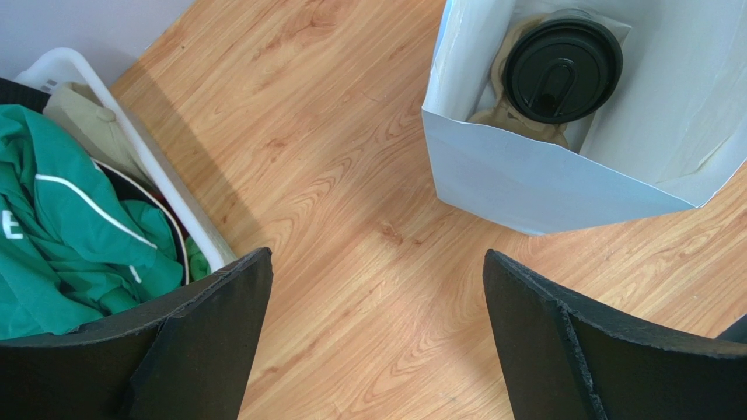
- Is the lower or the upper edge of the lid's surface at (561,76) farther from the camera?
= the lower edge
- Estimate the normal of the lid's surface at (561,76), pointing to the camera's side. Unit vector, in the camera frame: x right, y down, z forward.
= [-0.40, 0.56, -0.73]
